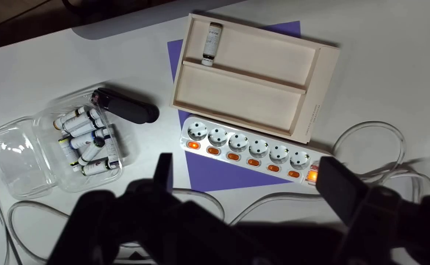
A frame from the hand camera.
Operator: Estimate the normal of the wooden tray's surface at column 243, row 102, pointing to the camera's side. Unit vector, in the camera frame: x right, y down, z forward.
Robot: [0.00, 0.21, -0.98]
